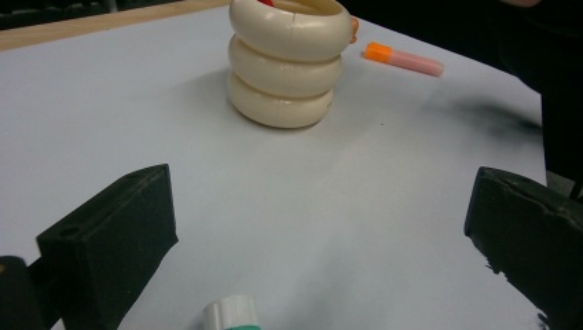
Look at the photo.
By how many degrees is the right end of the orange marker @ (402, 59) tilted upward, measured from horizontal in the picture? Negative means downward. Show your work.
Ends: right (442, 71); left (363, 48)
Result: -16
